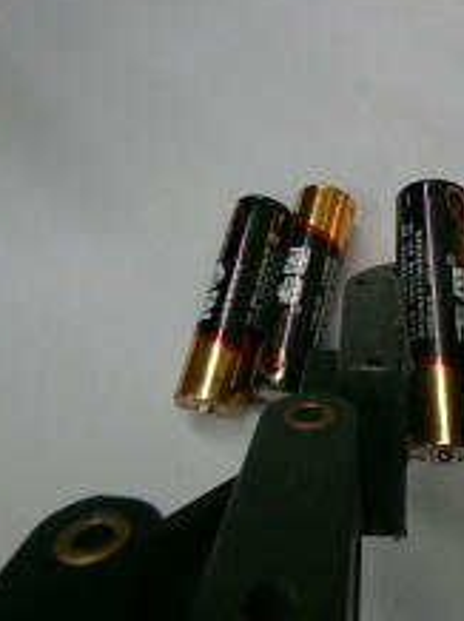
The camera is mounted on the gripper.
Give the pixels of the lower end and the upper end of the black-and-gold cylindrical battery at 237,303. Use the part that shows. 208,413 and 265,197
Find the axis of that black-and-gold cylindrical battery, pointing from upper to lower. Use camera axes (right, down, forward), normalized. x=-0.23, y=0.92, z=-0.32
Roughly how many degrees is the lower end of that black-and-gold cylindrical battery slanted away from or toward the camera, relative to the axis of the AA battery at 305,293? Away from the camera by 1°
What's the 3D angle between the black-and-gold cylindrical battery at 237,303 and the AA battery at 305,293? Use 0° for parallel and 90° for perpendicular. 3°
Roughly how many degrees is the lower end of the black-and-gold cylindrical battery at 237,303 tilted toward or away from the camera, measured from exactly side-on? Toward the camera by 20°
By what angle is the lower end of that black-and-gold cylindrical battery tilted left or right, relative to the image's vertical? Left by 15°
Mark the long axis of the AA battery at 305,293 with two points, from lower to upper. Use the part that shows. 275,401 and 334,187
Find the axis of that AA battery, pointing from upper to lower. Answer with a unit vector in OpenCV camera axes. x=-0.28, y=0.90, z=-0.33
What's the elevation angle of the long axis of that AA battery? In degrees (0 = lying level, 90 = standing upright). 1°
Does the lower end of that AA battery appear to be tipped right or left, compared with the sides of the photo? Left
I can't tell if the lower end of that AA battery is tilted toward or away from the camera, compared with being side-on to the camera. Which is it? Toward the camera
